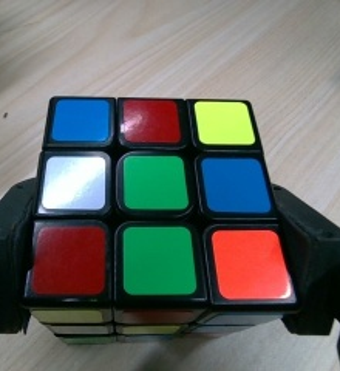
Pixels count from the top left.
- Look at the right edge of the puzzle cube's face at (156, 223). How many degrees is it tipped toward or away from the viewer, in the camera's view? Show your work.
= Normal (right, down, forward): x=0.14, y=-0.46, z=-0.88
Result: 6 degrees away from the viewer
